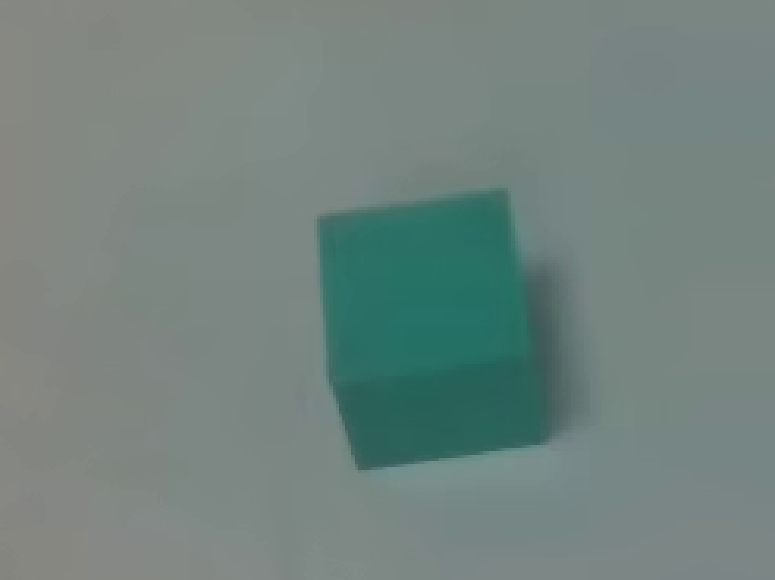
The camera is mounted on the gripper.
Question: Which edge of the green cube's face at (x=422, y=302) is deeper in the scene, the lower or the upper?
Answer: Upper

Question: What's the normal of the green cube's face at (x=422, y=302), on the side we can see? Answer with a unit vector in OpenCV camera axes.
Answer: [-0.12, -0.56, -0.82]

